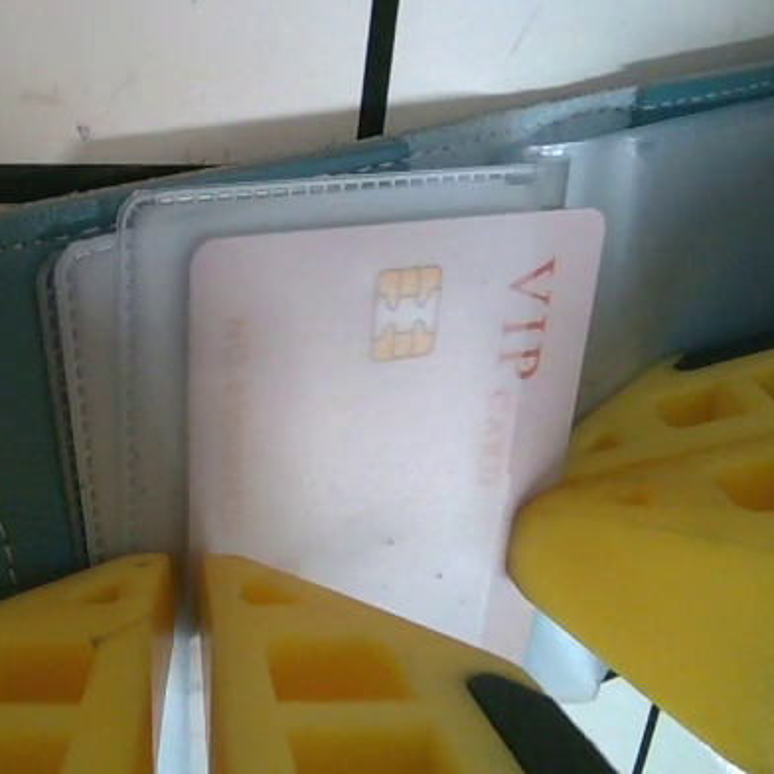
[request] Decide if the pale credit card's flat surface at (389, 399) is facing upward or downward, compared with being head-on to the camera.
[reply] down
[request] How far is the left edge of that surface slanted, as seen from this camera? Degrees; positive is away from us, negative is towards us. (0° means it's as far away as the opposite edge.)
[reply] -36
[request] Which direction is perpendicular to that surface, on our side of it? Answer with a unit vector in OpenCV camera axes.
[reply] x=0.53, y=0.38, z=-0.76
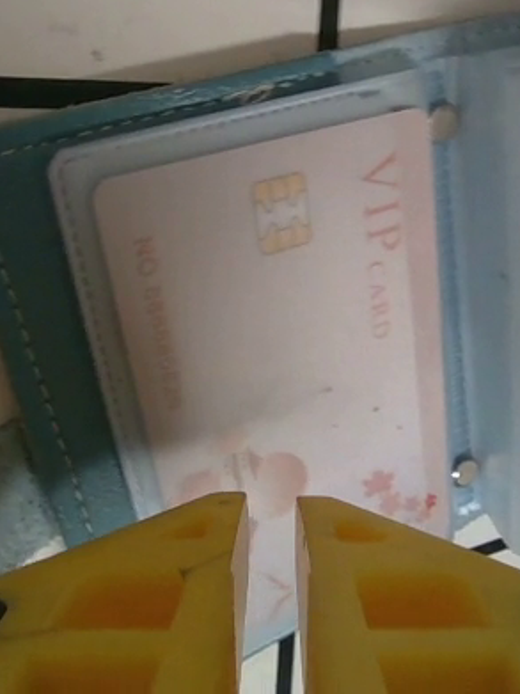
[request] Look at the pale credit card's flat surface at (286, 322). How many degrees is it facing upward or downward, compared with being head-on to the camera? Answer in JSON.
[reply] {"direction": "down", "degrees": 20}
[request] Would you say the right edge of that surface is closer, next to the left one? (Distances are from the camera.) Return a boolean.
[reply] false
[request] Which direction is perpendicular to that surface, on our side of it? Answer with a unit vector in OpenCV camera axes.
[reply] x=0.42, y=0.33, z=-0.84
